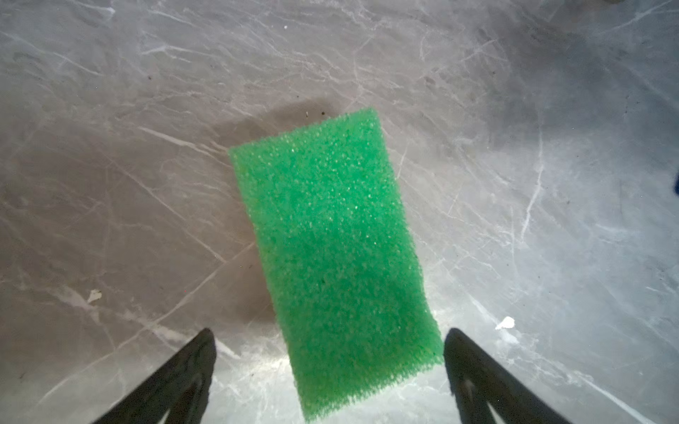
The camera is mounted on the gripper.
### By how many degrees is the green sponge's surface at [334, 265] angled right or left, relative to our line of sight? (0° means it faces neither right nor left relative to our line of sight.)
8° right

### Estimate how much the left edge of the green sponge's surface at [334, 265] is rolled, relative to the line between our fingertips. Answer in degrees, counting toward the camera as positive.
7

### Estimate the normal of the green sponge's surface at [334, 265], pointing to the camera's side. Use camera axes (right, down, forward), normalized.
[0.16, -0.06, -0.98]

